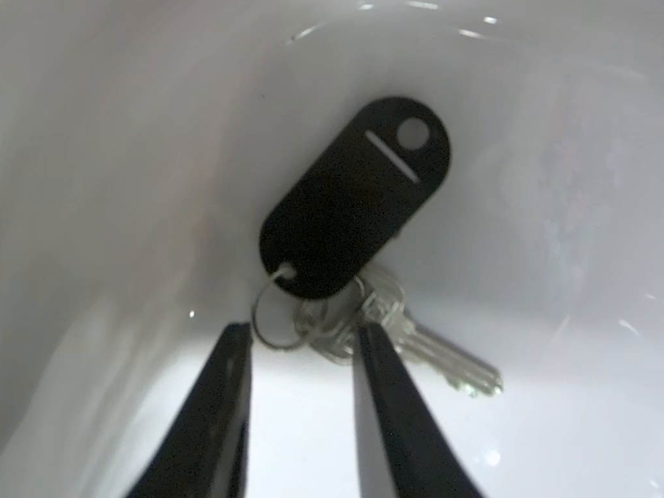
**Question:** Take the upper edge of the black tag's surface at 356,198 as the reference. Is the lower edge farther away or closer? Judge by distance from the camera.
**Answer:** Farther away.

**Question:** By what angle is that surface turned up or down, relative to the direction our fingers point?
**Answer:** Up by 13°.

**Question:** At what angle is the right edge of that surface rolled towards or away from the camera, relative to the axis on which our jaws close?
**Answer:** Towards the camera by 2°.

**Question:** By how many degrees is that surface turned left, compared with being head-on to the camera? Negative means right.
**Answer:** -7

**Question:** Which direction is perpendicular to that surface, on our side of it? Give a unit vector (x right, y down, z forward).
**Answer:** (0.06, 0.51, -0.86)

